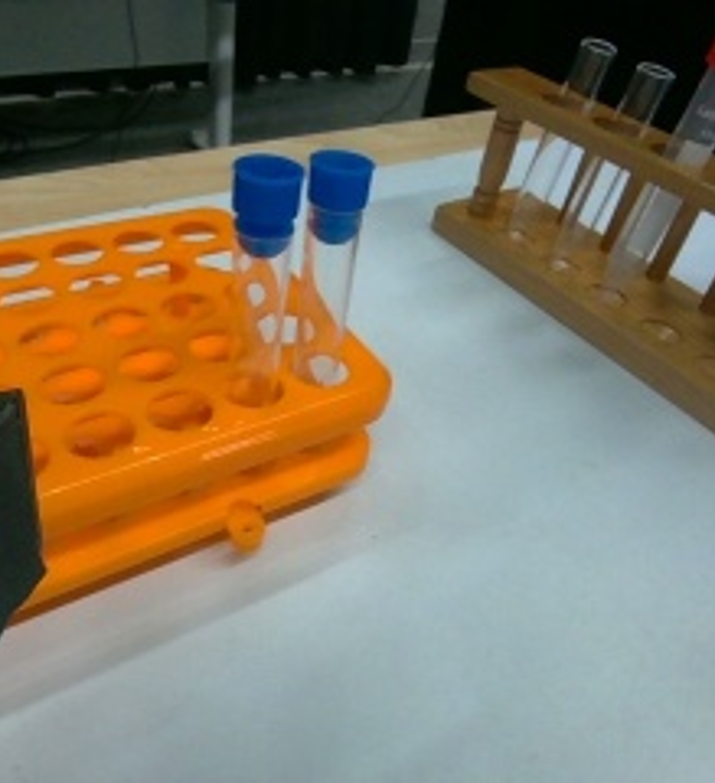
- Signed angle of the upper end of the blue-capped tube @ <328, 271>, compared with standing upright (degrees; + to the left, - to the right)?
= 0
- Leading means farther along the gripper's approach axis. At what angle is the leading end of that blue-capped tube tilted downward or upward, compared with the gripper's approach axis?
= downward by 67 deg
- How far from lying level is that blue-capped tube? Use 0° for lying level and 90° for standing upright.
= 89 deg
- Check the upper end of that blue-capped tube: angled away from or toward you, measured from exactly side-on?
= toward me
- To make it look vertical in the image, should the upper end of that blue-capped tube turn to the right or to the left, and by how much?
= turn it to the left by 8 deg
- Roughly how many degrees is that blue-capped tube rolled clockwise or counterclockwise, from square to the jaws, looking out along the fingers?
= clockwise by 6 deg
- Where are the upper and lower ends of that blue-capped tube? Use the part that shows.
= <343, 153> and <313, 383>
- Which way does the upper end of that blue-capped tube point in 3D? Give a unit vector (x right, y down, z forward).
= (0.14, -0.76, -0.64)
